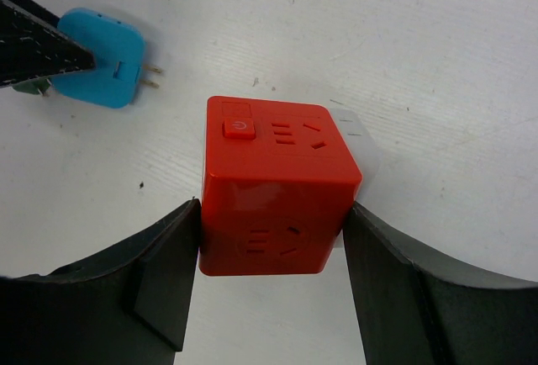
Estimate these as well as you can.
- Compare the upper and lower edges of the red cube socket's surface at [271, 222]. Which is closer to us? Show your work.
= Normal (right, down, forward): [0.12, 0.62, -0.77]
Result: Upper.
